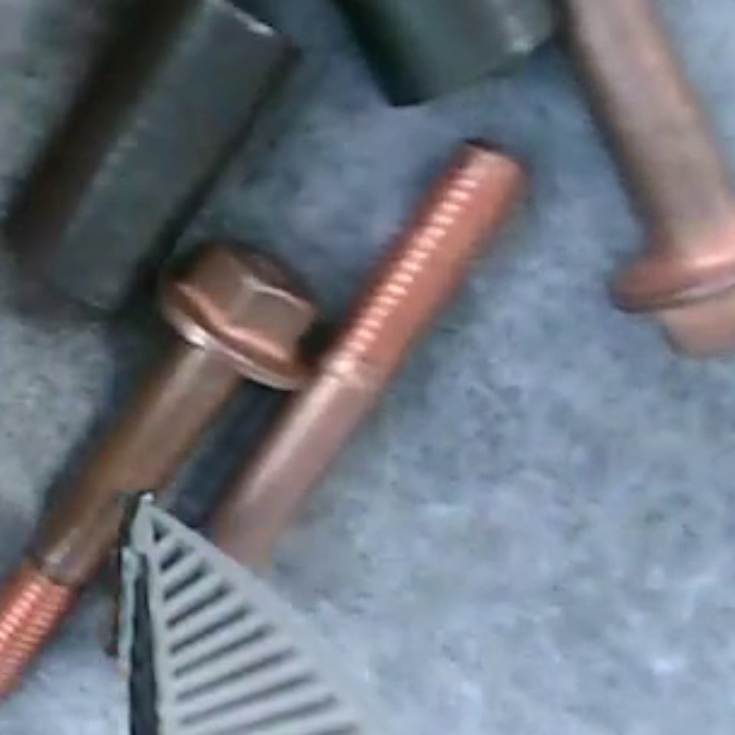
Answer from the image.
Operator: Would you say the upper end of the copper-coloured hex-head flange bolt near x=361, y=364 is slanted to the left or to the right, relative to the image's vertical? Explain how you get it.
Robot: Ends: upper x=507, y=157; lower x=228, y=554
Result: right
